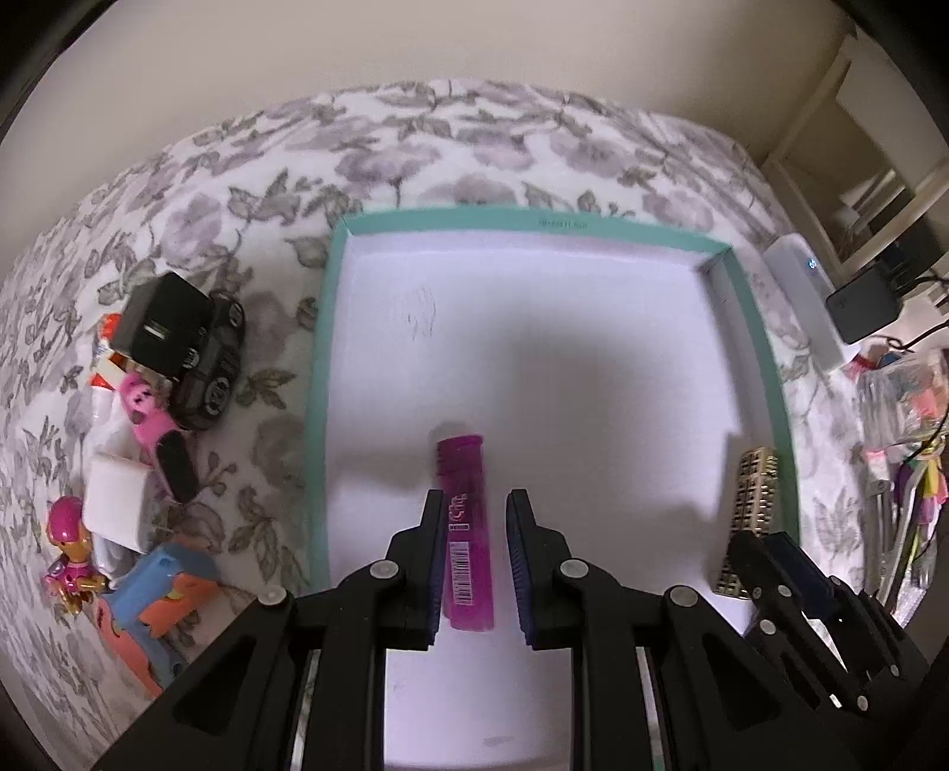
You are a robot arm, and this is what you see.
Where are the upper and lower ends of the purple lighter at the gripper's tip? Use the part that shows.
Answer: column 458, row 435 and column 474, row 633
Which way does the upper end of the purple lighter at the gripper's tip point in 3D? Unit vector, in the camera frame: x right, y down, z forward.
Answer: x=-0.08, y=-0.94, z=0.33
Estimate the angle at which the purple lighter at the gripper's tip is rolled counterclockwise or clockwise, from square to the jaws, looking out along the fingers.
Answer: 5° CCW
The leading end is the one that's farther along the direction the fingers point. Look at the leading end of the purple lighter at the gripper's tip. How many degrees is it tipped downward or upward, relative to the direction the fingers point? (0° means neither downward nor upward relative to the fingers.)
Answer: 58° up
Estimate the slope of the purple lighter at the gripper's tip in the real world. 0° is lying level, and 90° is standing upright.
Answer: 1°
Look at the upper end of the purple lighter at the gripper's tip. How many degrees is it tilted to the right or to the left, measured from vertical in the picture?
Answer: 5° left
